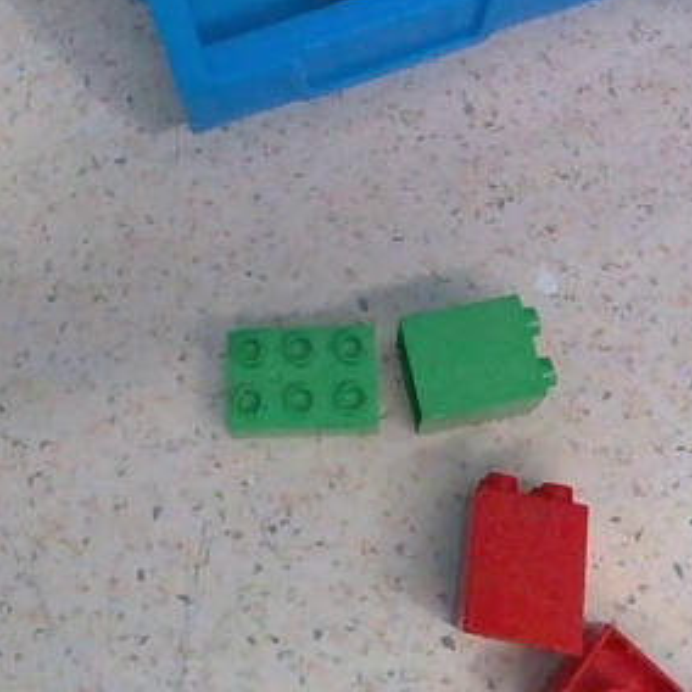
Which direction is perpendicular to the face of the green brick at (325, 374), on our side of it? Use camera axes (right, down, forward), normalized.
[-0.03, -0.19, -0.98]

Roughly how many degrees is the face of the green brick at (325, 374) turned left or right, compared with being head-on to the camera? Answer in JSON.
{"direction": "left", "degrees": 3}

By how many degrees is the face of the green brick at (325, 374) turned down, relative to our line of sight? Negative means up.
-9

